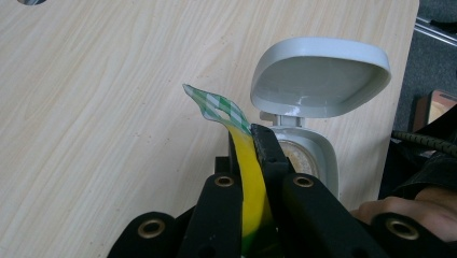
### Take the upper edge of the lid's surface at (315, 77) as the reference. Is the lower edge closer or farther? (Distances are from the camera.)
farther

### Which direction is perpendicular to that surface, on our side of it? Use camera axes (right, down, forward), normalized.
x=-0.06, y=0.95, z=-0.31

